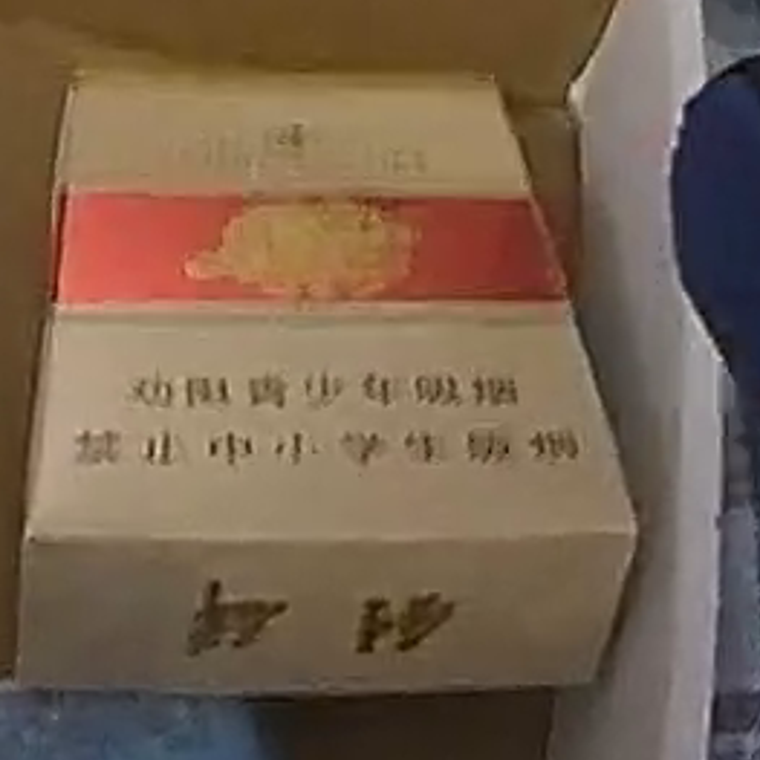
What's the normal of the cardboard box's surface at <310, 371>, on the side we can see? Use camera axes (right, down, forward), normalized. x=0.11, y=-0.77, z=-0.63
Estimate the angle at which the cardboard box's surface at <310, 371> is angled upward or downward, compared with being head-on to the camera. 51 deg upward
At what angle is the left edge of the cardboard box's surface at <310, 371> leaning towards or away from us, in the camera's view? 9 deg towards us
